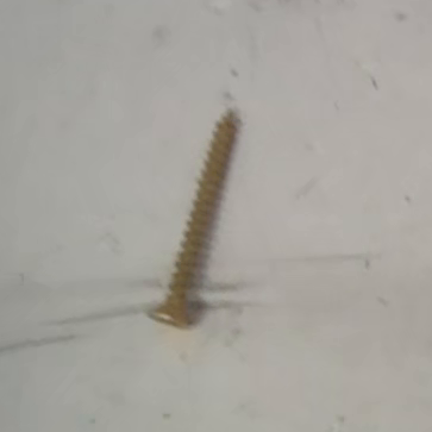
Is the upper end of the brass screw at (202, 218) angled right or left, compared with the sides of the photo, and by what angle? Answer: 15° right.
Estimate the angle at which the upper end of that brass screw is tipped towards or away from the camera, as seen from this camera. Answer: 16° away.
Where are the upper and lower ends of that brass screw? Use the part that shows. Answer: (231, 109) and (173, 326)
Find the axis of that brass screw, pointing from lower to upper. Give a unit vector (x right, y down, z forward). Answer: (0.27, -0.93, 0.27)
